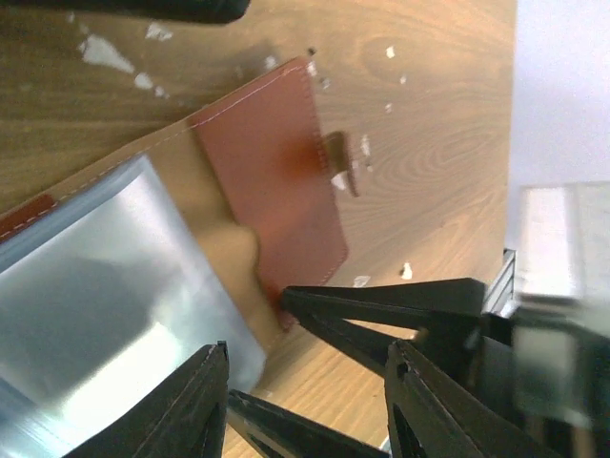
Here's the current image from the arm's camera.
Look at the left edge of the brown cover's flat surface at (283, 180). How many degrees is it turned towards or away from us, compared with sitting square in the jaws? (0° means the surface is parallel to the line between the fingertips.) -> 51° towards us
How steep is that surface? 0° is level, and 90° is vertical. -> 0°
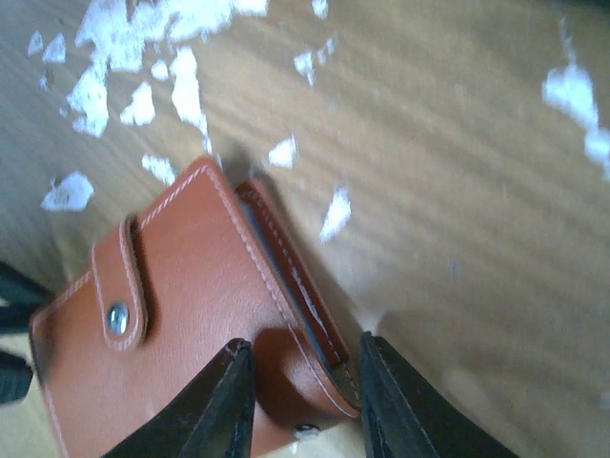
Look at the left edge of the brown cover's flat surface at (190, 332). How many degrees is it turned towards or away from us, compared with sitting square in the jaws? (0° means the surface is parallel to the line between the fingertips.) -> 26° away from us
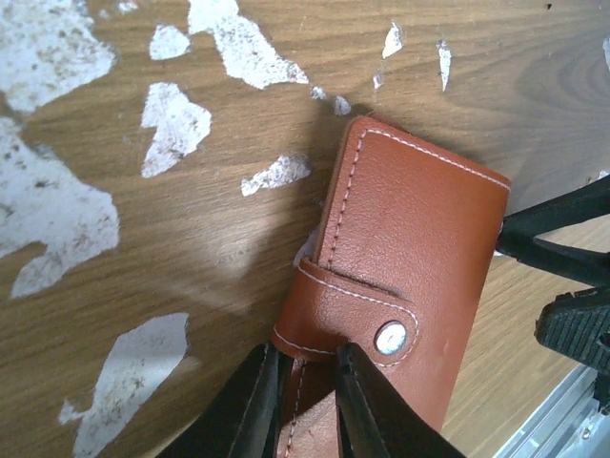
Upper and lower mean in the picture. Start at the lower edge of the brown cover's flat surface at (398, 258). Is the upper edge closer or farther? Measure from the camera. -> Closer
